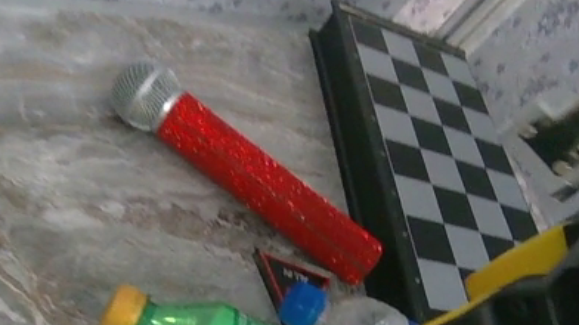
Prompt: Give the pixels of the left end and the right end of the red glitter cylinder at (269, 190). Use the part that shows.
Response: (167, 113) and (371, 269)

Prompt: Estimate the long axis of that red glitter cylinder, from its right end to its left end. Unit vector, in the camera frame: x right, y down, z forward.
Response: x=-0.79, y=-0.61, z=-0.10

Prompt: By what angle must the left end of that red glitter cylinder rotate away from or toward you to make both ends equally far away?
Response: Turn it 6° away from me.

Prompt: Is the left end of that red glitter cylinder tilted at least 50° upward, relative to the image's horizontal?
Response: No.

